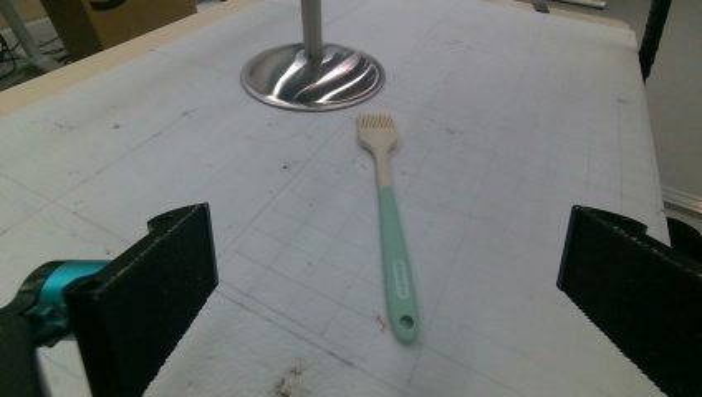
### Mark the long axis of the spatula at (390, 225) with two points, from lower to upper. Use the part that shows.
(406, 343) and (375, 112)

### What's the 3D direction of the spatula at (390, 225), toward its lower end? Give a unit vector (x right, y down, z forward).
(0.02, 0.71, -0.70)

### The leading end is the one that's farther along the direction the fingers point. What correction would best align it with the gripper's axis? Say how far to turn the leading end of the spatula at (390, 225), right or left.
Turn it right by 2 degrees.

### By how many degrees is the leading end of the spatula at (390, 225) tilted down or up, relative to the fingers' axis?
Up by 28 degrees.

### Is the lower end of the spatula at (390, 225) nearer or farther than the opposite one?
Nearer.

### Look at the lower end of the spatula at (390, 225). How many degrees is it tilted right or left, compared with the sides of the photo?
Right by 7 degrees.

